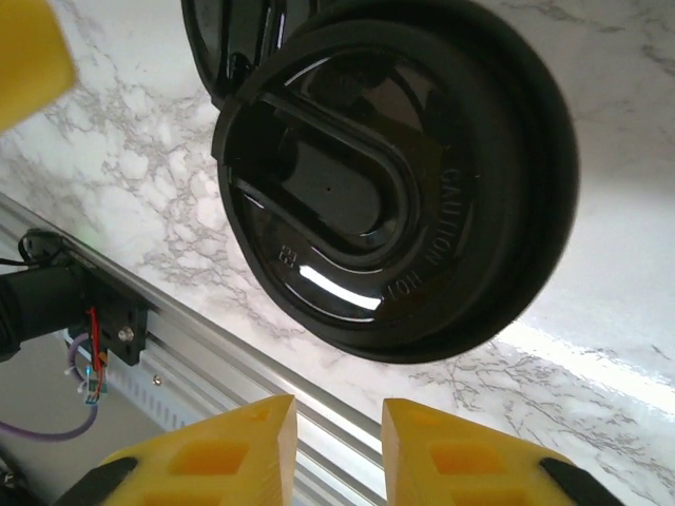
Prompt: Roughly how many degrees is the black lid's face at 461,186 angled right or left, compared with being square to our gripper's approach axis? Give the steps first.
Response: Normal (right, down, forward): (-0.51, 0.20, -0.83)
Fingers: (0.01, -0.41, 0.91)
Result: 31 degrees left

